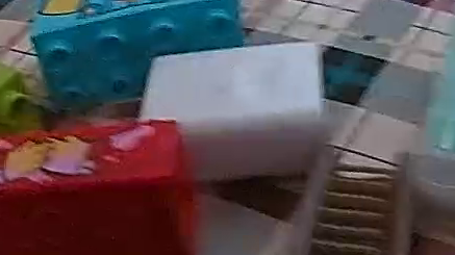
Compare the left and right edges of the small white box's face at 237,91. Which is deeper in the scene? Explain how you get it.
Normal (right, down, forward): x=-0.15, y=-0.73, z=-0.66
Result: the left edge
